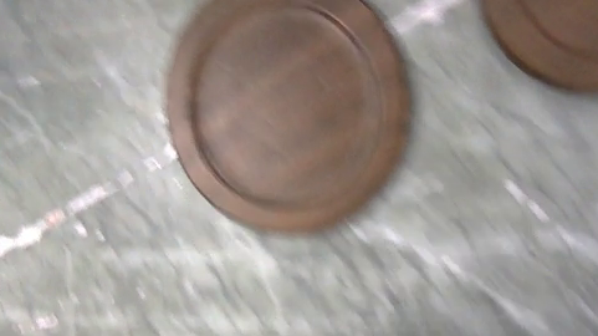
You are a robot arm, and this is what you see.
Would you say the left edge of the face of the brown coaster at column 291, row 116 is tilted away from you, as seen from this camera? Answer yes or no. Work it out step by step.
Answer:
Normal (right, down, forward): (-0.29, 0.00, -0.96)
Result: Yes.
